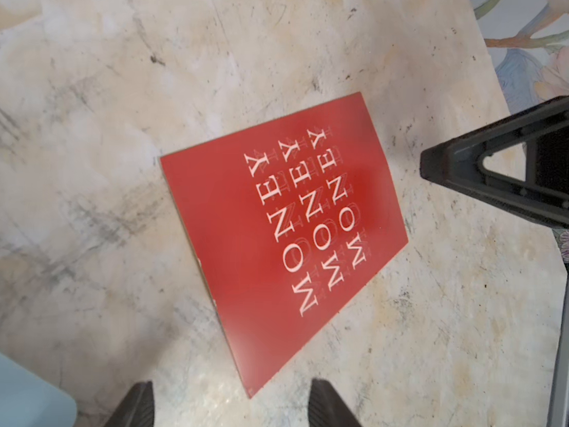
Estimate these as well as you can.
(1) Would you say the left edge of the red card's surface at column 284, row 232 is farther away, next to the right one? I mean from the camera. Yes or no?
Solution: no
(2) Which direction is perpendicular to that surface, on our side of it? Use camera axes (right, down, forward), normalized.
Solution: (0.69, -0.14, -0.71)
